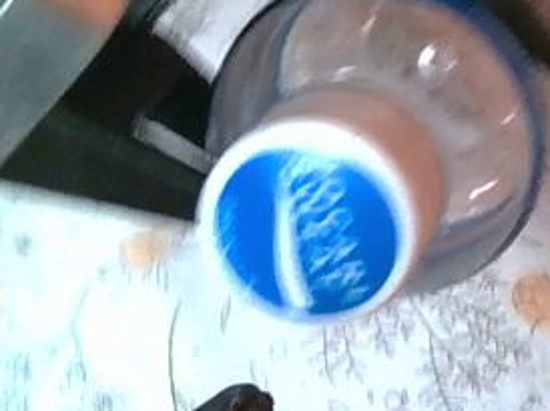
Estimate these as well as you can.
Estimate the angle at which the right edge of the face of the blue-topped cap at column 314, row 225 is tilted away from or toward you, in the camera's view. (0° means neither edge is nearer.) Toward me by 12 degrees
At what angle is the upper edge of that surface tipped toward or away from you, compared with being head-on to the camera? Toward me by 20 degrees
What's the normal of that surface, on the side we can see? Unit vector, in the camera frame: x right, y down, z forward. [-0.24, 0.32, -0.92]
